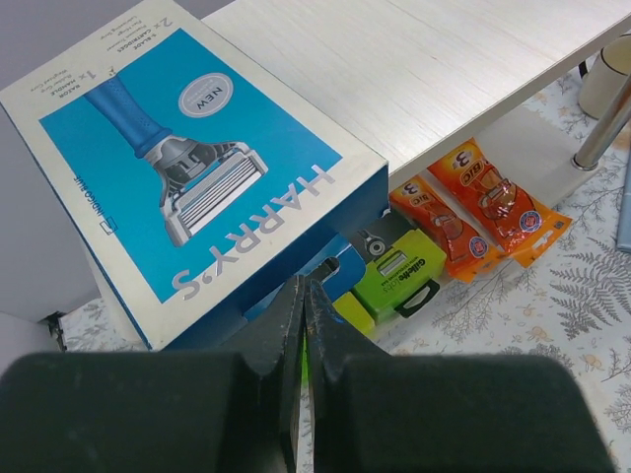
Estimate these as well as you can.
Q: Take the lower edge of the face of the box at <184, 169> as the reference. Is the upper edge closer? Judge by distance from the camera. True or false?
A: false
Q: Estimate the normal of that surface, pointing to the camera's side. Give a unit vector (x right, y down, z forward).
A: (-0.15, -0.44, -0.88)
